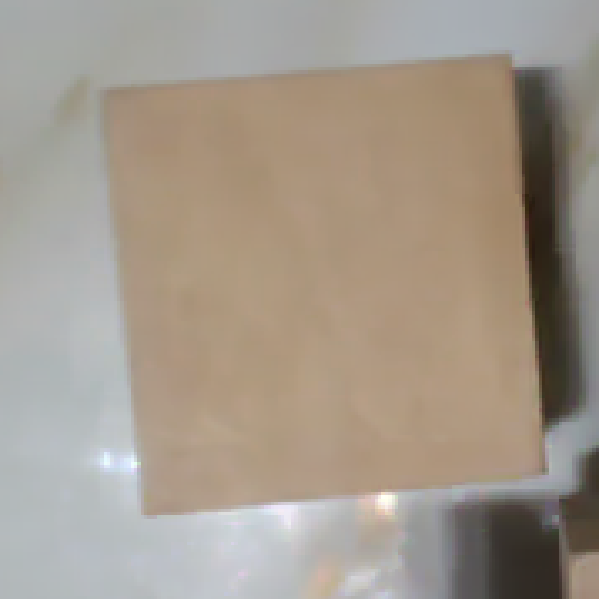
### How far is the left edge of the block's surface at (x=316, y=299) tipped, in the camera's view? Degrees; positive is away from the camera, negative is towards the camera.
6

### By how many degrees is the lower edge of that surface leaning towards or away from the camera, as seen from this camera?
0 deg

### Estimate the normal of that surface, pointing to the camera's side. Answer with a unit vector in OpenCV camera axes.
x=-0.12, y=0.00, z=-0.99

